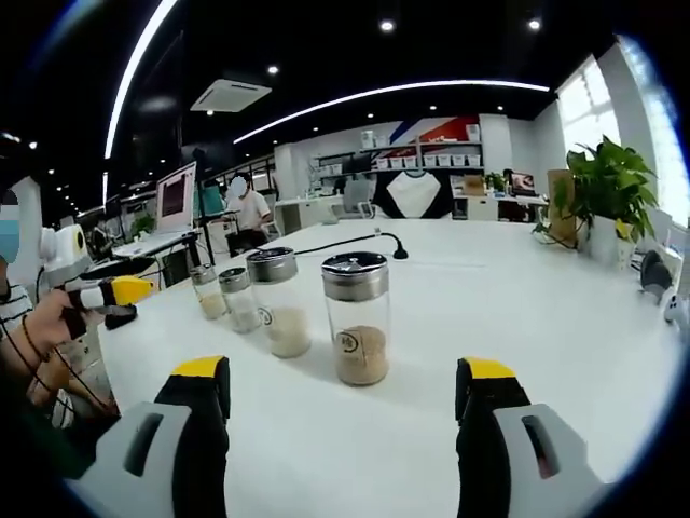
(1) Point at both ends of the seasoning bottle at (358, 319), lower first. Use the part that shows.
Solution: (363, 385) and (353, 252)
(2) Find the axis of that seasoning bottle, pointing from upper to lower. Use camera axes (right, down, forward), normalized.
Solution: x=0.09, y=0.96, z=0.26
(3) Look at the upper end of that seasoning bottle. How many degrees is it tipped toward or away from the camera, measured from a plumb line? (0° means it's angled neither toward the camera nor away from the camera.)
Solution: Away from the camera by 3 degrees.
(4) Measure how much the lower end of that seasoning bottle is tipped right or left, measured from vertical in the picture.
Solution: Right by 4 degrees.
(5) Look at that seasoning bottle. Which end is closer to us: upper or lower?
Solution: The upper end.
